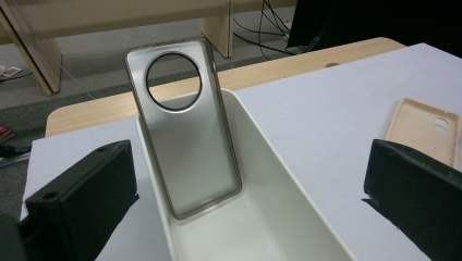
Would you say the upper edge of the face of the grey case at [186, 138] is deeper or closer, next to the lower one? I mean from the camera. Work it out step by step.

Normal (right, down, forward): [0.42, 0.12, -0.90]
Result: Closer

